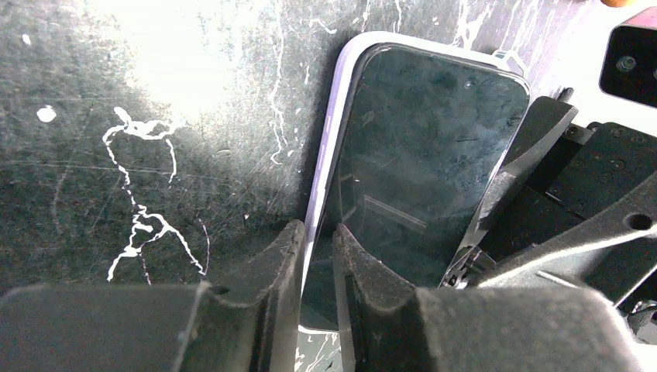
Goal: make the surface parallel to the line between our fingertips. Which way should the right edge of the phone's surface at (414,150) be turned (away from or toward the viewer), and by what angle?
Turn it 4° toward the viewer.
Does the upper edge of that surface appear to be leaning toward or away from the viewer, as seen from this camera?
Toward the viewer.
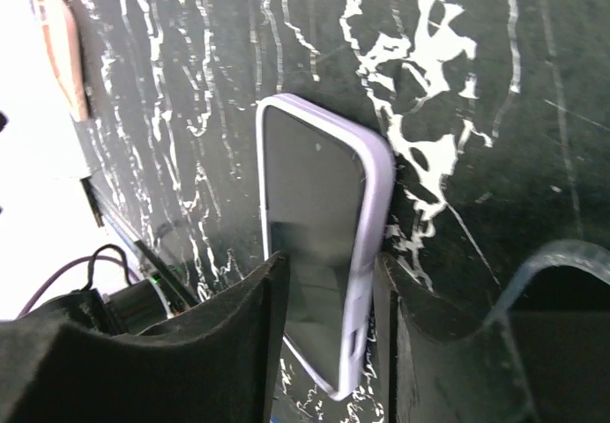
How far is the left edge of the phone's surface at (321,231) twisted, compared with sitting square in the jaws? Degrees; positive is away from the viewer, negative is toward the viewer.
49
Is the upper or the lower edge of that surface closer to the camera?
The upper edge.
